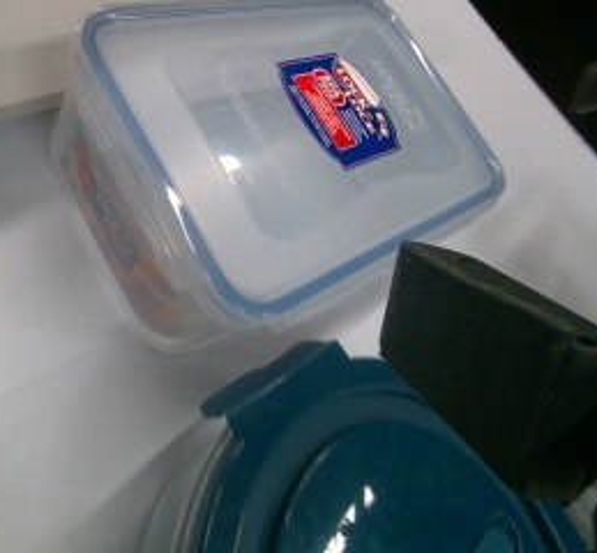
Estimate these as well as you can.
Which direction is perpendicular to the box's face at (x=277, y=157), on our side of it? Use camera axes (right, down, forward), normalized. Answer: [0.64, -0.35, -0.68]
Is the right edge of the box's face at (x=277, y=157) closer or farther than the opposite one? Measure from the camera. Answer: Farther.
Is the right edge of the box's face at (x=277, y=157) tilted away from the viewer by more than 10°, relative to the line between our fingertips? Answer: Yes.
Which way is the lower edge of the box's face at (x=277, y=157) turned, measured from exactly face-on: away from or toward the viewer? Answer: Toward.
